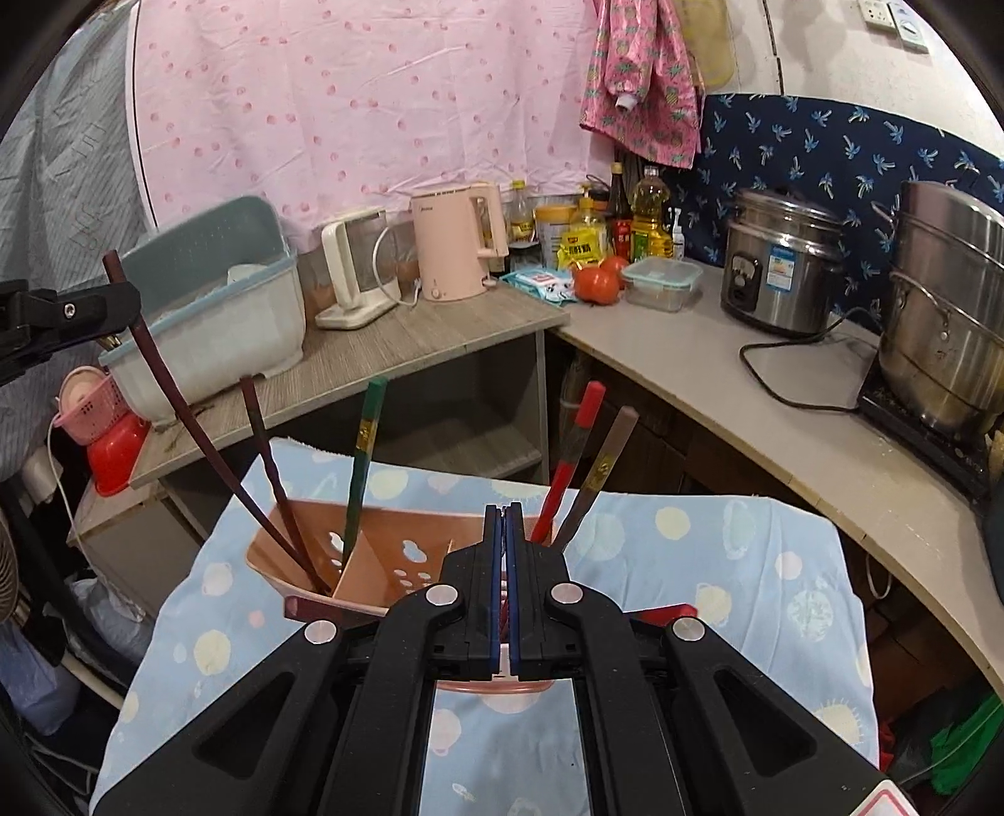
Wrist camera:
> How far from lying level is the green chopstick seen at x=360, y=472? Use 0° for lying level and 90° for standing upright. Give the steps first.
Ends: upper x=379, y=376; lower x=346, y=569
Axis, lower to upper (right, down, forward): [0.33, -0.87, -0.36]
Up: [-0.13, -0.80, -0.59]
Result: 60°.
